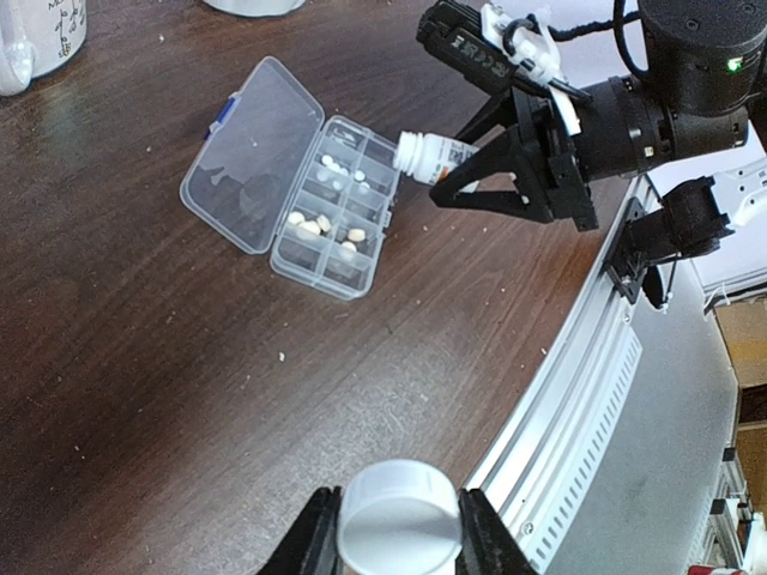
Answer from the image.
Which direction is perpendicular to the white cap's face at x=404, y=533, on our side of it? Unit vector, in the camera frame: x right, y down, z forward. (0.01, 0.11, -0.99)
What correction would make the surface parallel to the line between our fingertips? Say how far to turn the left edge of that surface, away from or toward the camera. Turn it 3° away from the camera.
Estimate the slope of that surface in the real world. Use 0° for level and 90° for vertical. 36°.
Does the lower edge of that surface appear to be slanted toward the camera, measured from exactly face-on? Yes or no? No.
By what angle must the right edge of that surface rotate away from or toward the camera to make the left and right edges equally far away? Turn it 4° toward the camera.
